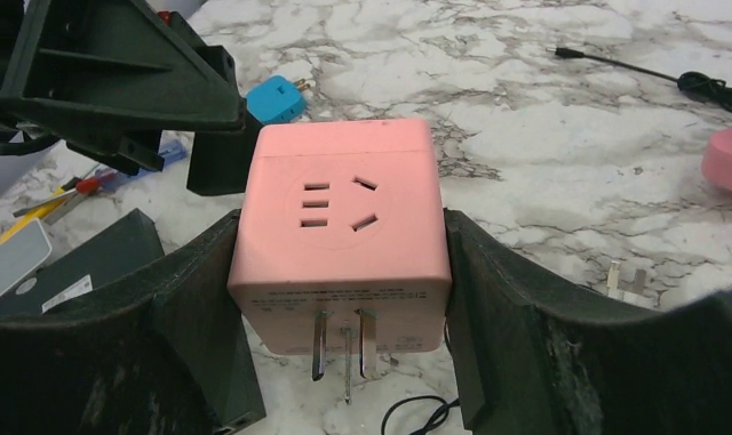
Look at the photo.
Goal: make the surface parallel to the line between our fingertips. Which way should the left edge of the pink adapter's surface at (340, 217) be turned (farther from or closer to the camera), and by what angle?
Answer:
Turn it 2 degrees closer to the camera.
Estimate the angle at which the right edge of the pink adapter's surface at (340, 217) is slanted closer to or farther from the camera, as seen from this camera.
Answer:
7 degrees closer.
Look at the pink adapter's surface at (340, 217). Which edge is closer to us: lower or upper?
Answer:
Lower.
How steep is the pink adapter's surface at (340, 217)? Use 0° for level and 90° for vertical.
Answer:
12 degrees.
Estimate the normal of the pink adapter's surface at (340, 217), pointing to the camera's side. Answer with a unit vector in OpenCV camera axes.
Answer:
x=-0.06, y=-0.55, z=-0.83
